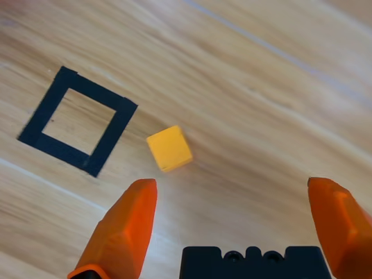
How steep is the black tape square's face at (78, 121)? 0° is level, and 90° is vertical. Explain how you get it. Normal (right, down, forward): x=0.01, y=-0.19, z=-0.98
Up: x=0.01, y=-0.19, z=-0.98
Result: 0 degrees
